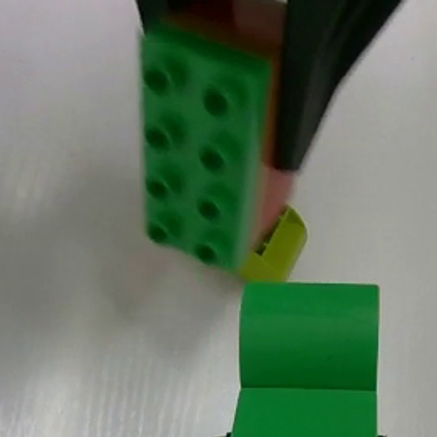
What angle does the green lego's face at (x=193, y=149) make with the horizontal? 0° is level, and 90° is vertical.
76 degrees
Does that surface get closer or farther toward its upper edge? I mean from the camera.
closer
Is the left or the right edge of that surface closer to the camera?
right
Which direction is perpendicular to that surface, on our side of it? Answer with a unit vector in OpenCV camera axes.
x=-0.37, y=0.53, z=-0.76
